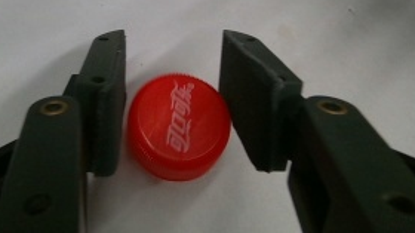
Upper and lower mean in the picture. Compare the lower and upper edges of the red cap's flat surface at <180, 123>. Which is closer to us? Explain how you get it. Normal (right, down, forward): (0.35, -0.30, -0.89)
Result: lower
